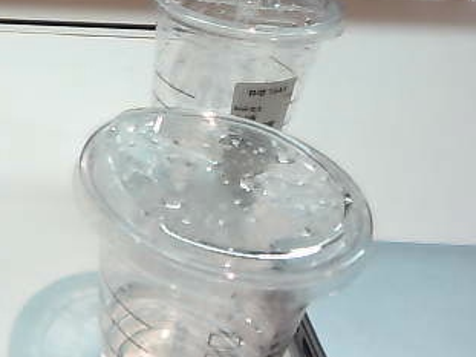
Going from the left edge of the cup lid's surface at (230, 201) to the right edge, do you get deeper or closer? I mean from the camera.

deeper

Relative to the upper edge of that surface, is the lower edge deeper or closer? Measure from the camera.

closer

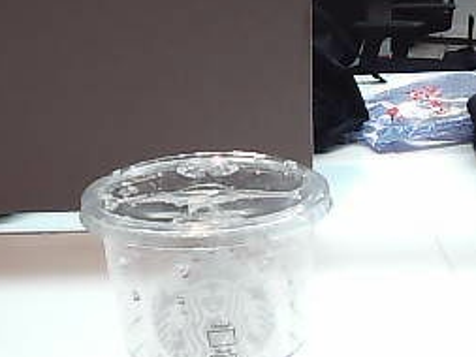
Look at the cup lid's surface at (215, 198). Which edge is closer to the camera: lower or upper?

lower

